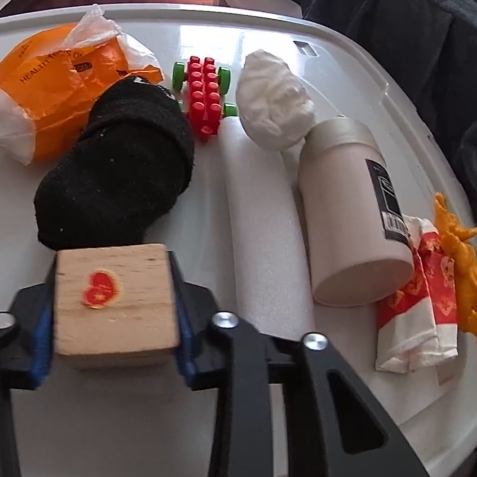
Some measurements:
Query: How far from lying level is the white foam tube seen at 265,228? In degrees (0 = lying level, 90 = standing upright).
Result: 1°.
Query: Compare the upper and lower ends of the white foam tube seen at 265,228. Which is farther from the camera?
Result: The upper end.
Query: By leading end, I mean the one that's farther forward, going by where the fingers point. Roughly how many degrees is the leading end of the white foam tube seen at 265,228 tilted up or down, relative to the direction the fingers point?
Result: 39° up.
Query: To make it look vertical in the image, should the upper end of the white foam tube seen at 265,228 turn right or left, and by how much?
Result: Turn it 11° right.
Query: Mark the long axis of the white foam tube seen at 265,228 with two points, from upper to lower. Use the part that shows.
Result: 236,114 and 280,343
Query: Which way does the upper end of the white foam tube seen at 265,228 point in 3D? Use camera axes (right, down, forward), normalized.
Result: x=-0.14, y=-0.89, z=0.44
